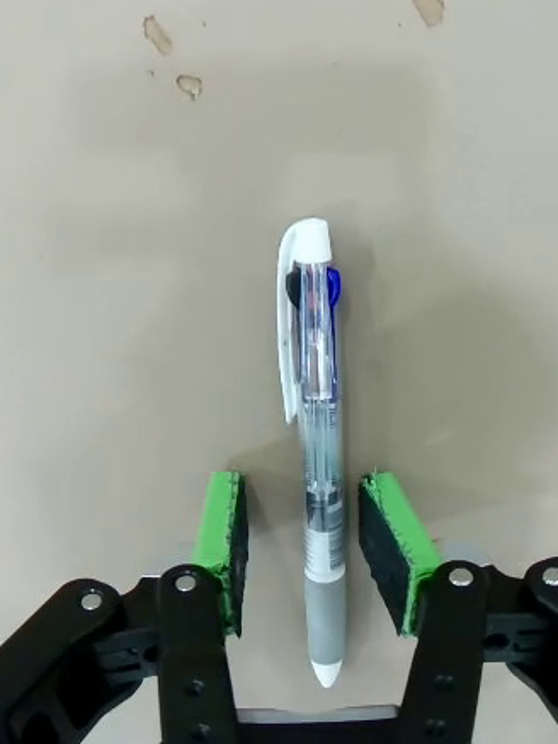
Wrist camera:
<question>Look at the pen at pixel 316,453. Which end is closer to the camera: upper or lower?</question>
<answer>Upper.</answer>
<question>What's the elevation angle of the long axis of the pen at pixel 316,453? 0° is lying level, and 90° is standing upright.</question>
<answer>3 deg.</answer>
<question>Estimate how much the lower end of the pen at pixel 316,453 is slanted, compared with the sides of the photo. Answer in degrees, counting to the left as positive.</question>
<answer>-5</answer>
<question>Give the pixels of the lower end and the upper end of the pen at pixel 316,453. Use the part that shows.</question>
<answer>335,686 and 296,219</answer>
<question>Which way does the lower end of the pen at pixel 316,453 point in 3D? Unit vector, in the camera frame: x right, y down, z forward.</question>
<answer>x=0.10, y=0.94, z=0.32</answer>
